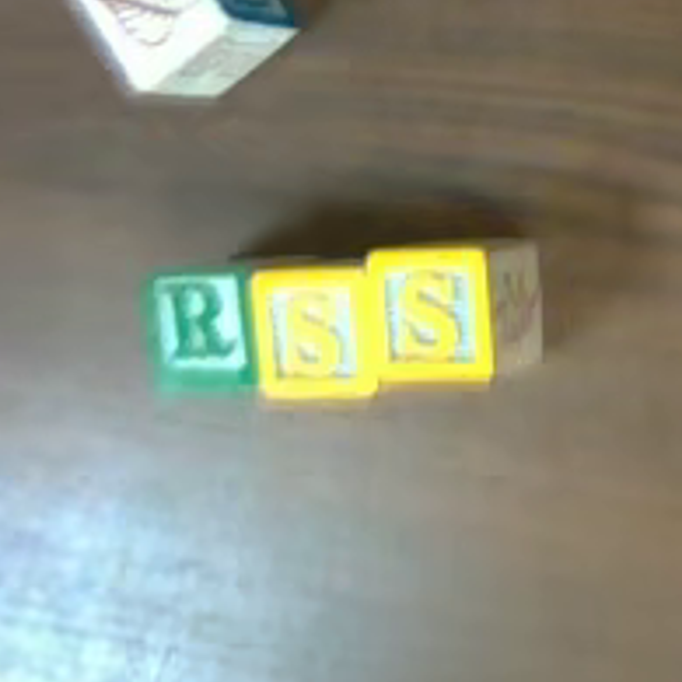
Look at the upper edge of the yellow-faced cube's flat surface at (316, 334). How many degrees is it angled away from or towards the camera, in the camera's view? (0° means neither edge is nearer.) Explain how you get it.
Normal (right, down, forward): (-0.50, 0.18, -0.84)
Result: 12° towards

